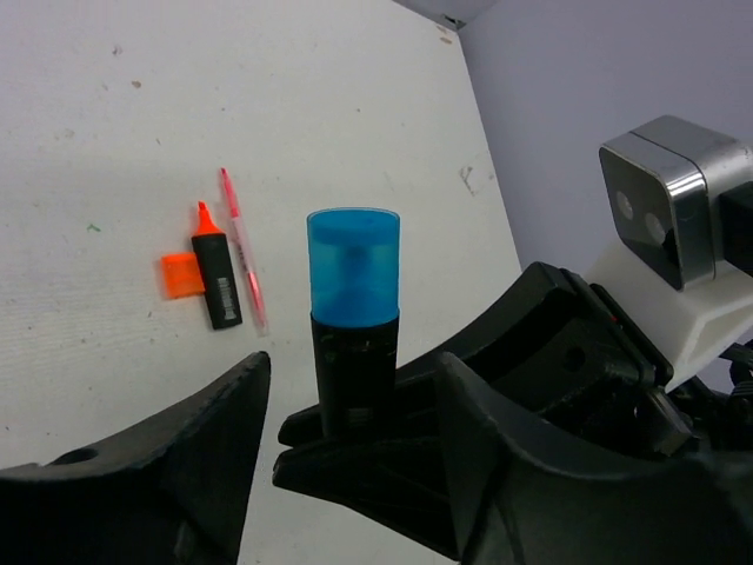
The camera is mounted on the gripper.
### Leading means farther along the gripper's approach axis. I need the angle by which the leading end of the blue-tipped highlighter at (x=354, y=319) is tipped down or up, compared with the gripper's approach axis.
71 deg up

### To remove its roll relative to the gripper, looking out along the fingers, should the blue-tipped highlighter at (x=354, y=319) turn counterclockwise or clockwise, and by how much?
0 deg

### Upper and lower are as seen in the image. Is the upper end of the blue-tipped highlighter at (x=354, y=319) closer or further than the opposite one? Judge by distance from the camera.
closer

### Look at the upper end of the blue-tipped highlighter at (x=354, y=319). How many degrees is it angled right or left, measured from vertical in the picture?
2 deg left

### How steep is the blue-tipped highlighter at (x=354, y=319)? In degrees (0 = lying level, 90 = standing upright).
32 deg

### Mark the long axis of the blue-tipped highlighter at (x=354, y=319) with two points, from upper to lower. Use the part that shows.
(x=351, y=208) and (x=358, y=434)

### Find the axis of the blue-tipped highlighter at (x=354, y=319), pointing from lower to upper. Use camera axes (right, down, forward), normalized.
[0.00, -0.87, -0.49]

